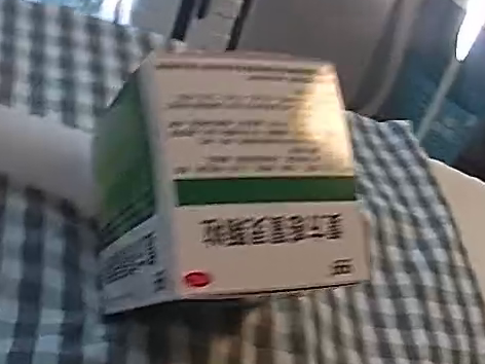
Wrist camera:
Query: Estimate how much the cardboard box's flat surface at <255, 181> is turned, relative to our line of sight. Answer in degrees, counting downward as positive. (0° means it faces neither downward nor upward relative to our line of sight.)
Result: -16
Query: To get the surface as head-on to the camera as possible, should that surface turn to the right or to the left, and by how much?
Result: Turn it 28 deg left.
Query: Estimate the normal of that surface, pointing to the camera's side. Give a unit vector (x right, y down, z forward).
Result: x=0.44, y=-0.24, z=-0.86
